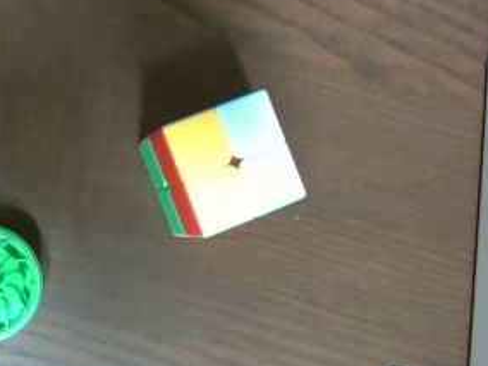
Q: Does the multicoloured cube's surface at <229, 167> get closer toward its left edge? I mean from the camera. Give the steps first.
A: Normal (right, down, forward): x=0.36, y=-0.06, z=-0.93
Result: yes
